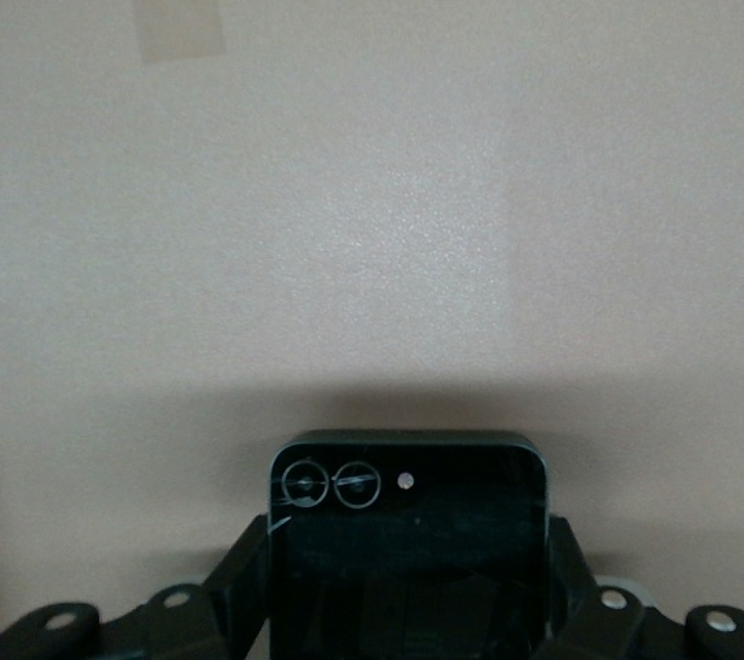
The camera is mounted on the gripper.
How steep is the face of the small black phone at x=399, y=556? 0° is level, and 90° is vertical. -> 4 degrees
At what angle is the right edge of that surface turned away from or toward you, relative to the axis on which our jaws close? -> 0 degrees
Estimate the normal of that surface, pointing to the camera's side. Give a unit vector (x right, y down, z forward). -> (-0.13, -0.05, -0.99)
